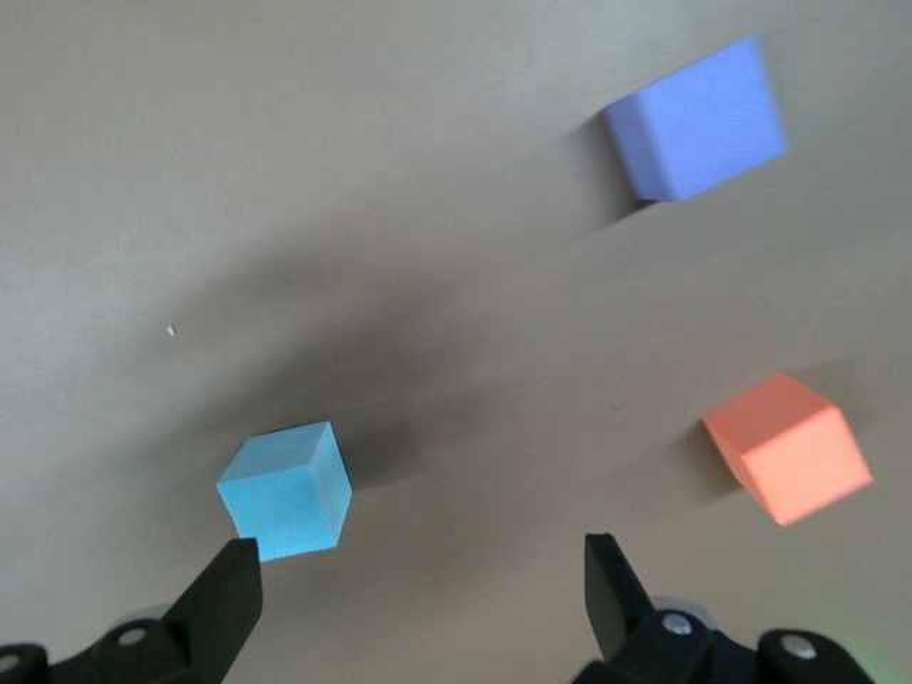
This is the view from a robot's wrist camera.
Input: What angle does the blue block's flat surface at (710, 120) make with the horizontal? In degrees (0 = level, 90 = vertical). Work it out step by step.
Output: Normal (right, down, forward): x=0.01, y=0.27, z=-0.96
Up: x=0.03, y=0.29, z=-0.96
Result: 2°.
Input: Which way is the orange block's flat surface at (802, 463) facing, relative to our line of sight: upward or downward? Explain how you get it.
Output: Normal (right, down, forward): x=0.01, y=0.29, z=-0.96
Result: Down.
